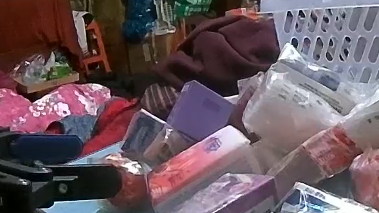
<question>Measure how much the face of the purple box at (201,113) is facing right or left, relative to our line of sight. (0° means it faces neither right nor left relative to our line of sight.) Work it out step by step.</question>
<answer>Normal (right, down, forward): (0.21, -0.23, -0.95)
Result: 14 deg right</answer>
